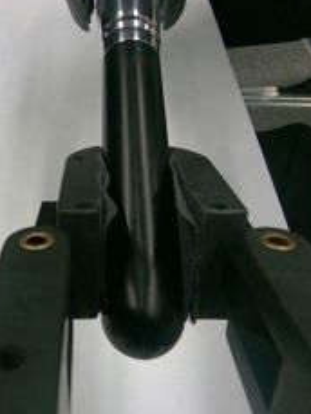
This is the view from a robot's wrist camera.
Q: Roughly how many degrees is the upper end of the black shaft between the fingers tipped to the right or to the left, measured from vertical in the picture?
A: Left by 3°.
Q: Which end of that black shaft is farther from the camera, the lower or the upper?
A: Upper.
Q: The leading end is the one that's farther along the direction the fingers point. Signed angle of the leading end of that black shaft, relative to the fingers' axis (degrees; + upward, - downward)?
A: 43
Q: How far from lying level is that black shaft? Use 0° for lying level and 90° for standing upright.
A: 12°.
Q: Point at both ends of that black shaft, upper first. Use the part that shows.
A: (132, 41) and (149, 357)
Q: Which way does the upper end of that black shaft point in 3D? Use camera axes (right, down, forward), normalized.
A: x=-0.06, y=-0.89, z=0.45
